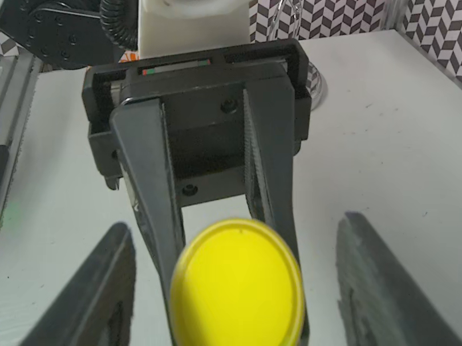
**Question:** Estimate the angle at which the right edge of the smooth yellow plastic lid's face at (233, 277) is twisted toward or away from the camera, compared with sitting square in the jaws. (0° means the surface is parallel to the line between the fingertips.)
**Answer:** 0 degrees

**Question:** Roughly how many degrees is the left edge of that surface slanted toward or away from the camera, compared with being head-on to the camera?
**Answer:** Toward by 3 degrees

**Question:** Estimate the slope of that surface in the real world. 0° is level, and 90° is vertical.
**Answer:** 28 degrees

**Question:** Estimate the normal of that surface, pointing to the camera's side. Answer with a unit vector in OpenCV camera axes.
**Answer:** [0.05, -0.24, -0.97]

